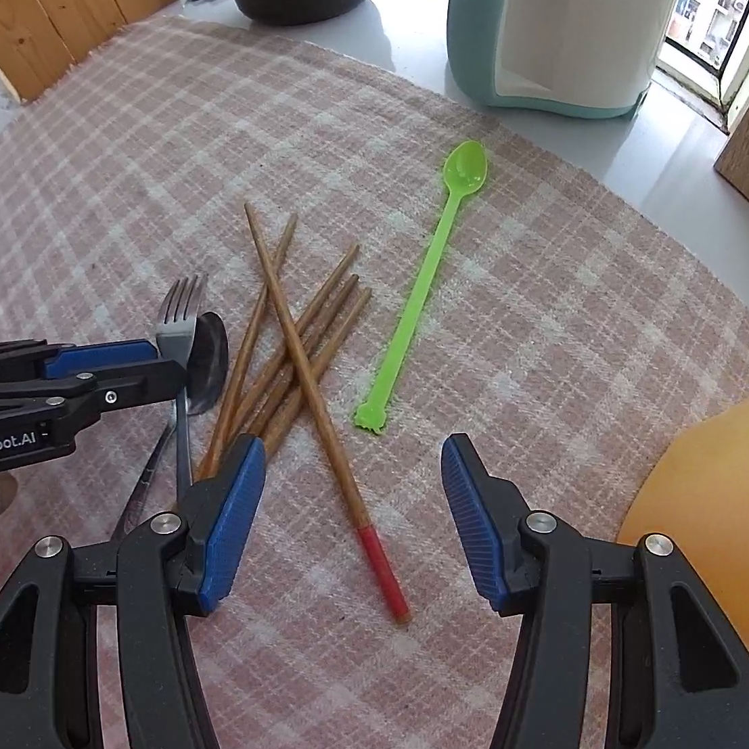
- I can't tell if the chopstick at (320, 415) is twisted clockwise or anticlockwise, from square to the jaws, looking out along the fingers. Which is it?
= Anticlockwise
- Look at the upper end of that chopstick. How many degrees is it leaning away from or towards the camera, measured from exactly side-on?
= Away by 17 deg
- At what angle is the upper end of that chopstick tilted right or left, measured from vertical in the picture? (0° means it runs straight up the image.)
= Left by 21 deg
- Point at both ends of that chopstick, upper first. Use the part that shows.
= (246, 202) and (405, 622)
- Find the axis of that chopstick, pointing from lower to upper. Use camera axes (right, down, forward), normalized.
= (-0.38, -0.89, 0.26)
